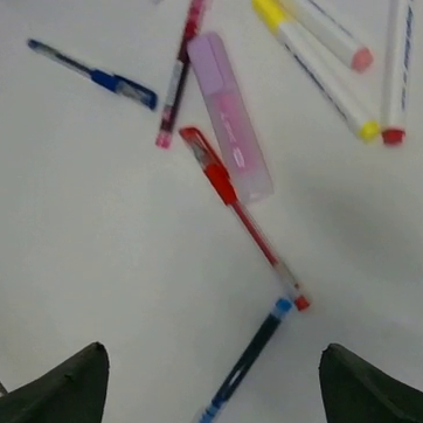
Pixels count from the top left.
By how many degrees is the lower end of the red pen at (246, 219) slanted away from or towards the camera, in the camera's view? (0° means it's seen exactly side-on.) 19 degrees towards
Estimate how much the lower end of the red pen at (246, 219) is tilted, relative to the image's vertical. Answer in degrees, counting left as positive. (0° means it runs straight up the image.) -34
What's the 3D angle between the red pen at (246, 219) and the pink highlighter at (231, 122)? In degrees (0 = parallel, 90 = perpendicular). 16 degrees
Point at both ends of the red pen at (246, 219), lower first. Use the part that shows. (306, 308) and (184, 126)
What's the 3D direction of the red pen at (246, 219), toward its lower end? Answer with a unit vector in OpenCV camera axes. [0.51, 0.78, -0.37]
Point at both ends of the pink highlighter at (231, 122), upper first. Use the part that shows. (201, 35) and (257, 200)
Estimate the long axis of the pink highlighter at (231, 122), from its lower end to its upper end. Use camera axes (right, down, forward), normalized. [-0.30, -0.92, 0.25]
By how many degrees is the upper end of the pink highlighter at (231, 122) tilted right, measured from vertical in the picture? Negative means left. -19
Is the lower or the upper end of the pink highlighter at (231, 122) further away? upper
